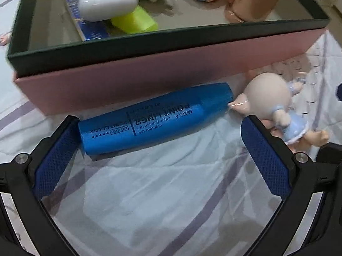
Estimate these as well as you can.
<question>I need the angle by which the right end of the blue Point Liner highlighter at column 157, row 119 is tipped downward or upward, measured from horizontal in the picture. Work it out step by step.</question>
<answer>Ends: right column 231, row 92; left column 81, row 141
Result: 18 degrees upward</answer>
